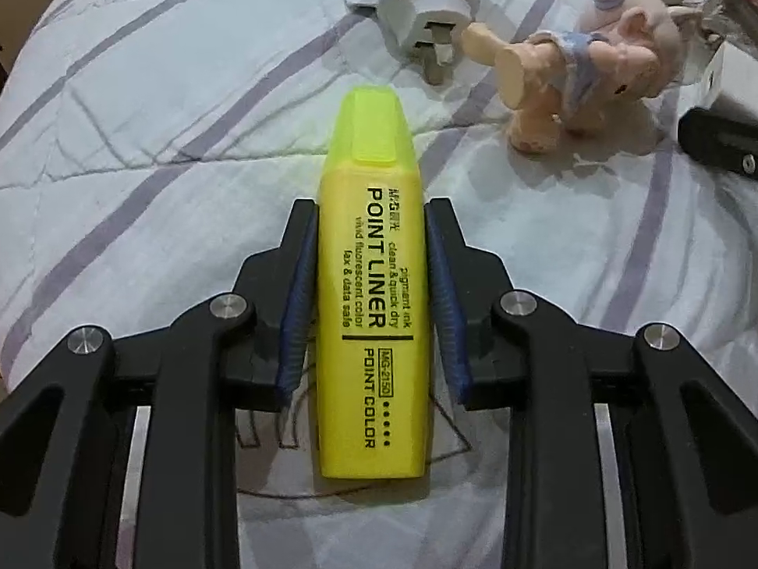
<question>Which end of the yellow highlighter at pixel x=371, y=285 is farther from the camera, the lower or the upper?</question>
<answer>upper</answer>
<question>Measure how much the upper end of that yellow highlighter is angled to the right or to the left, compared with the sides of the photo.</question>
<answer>1° left</answer>
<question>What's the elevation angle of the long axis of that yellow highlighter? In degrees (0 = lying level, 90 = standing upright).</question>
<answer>8°</answer>
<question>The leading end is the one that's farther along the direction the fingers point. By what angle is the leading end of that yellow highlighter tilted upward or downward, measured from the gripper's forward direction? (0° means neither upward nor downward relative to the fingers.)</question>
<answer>37° up</answer>
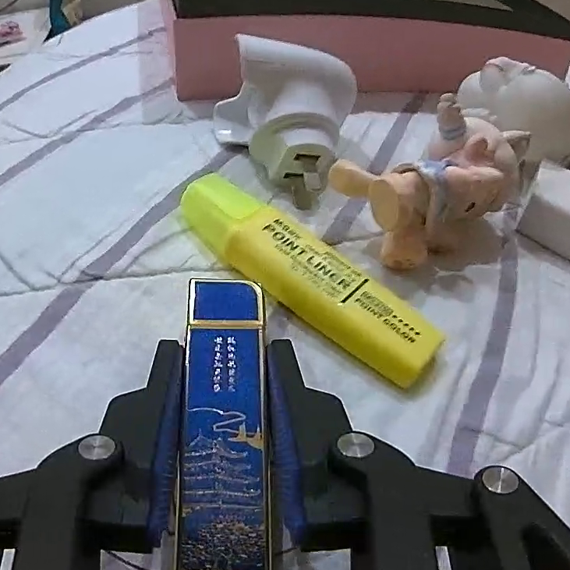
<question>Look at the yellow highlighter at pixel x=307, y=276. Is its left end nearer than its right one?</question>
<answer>no</answer>
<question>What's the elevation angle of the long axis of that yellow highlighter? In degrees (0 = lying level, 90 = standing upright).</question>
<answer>2°</answer>
